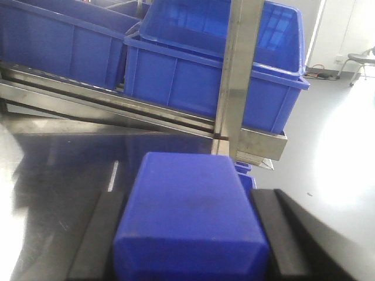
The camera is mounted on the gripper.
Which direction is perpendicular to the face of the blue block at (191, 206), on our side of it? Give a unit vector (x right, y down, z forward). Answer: [0.01, -0.91, -0.42]
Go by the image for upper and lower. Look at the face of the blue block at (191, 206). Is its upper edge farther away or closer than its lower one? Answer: farther away
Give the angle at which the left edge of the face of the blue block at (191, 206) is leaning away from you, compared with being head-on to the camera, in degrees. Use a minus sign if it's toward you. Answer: -1
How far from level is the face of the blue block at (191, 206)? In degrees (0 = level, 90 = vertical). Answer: 5°
